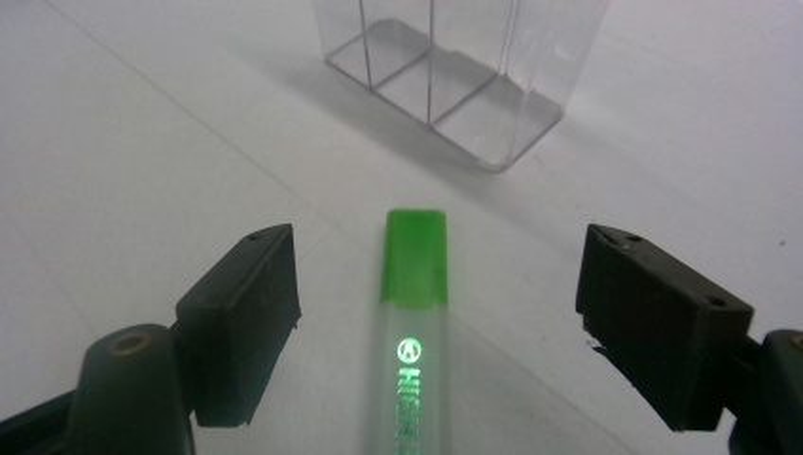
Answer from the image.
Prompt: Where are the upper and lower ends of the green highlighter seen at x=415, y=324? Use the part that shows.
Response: x=412, y=209 and x=419, y=454

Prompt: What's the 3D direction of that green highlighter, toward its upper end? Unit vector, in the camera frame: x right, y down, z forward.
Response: [-0.01, -0.86, 0.51]

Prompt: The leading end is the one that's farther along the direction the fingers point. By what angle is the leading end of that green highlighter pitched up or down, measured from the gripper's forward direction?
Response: Up by 41°

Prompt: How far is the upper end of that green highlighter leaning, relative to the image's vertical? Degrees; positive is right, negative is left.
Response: -2

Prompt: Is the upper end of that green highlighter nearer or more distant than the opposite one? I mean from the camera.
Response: More distant

